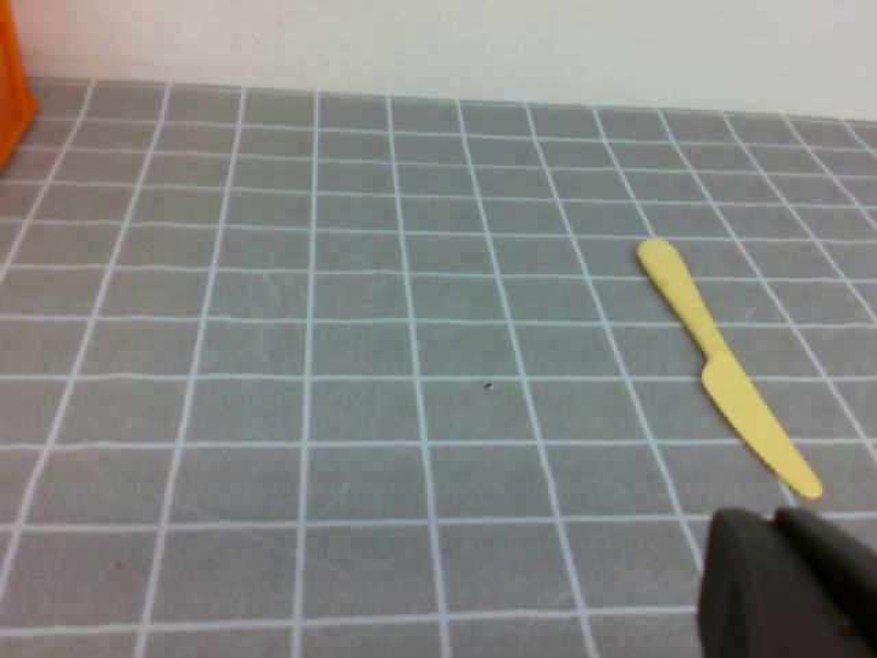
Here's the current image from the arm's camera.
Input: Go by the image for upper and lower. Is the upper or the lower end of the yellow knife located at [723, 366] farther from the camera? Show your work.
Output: Ends: upper [648, 238]; lower [804, 503]
Axis, lower to upper (right, down, forward): [-0.18, -0.69, 0.71]
Result: the upper end
